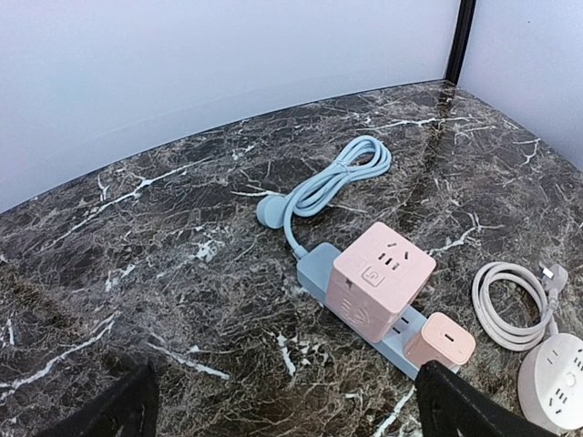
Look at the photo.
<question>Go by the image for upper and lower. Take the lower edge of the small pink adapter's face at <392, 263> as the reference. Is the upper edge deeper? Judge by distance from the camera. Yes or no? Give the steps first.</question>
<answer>Normal (right, down, forward): [0.00, -0.67, -0.75]
Result: yes</answer>
